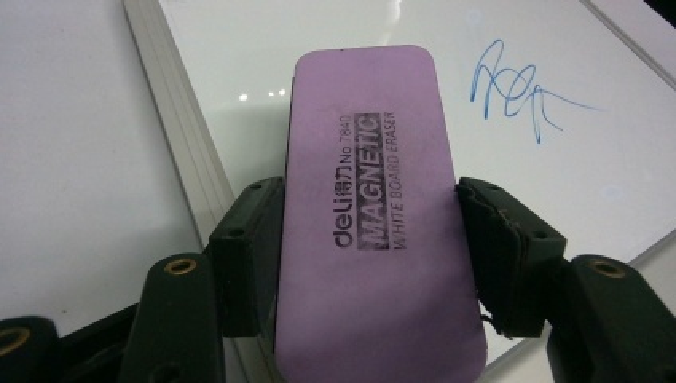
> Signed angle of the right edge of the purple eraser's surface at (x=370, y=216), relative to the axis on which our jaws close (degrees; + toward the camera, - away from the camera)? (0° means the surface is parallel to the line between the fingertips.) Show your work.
Normal (right, down, forward): x=-0.01, y=-0.47, z=-0.88
Line between the fingertips: x=1.00, y=0.00, z=0.00
Result: 1
